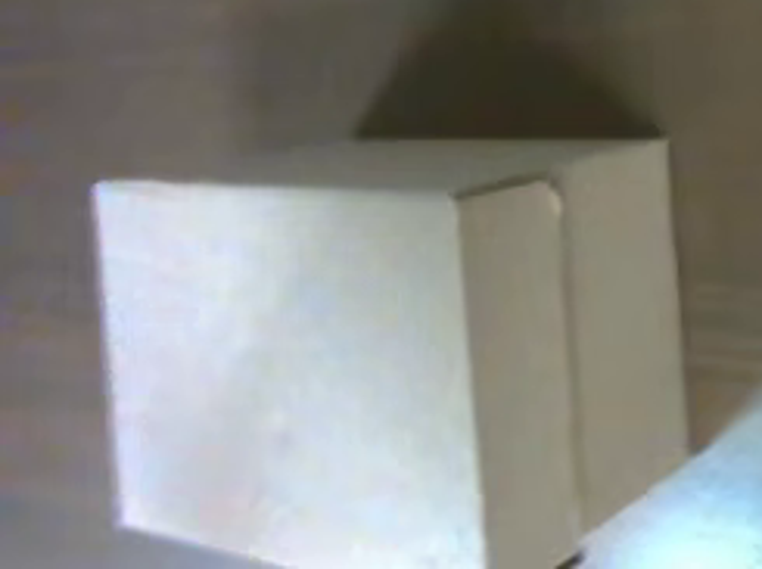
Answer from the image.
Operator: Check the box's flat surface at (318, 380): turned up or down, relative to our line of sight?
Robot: down
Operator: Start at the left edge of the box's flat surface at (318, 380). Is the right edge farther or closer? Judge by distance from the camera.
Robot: closer
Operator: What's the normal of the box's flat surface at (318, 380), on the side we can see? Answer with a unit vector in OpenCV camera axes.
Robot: x=-0.79, y=0.24, z=-0.57
